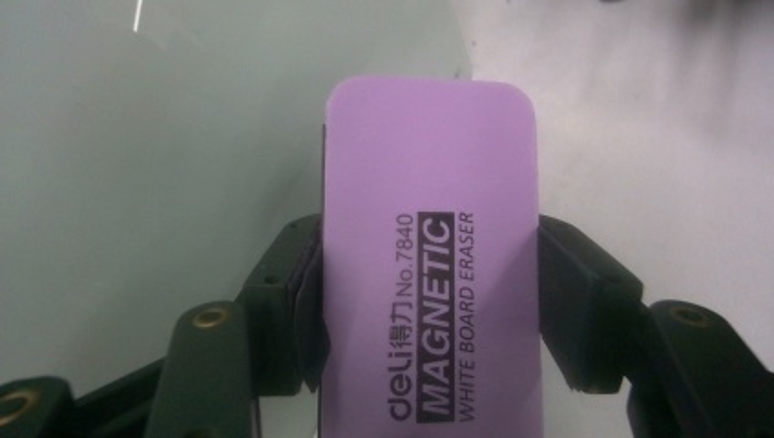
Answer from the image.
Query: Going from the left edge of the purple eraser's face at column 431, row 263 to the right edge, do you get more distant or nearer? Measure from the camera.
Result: more distant
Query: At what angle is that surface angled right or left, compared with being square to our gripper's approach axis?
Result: right by 7 deg
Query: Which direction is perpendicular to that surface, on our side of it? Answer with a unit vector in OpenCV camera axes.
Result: x=0.11, y=-0.13, z=-0.98
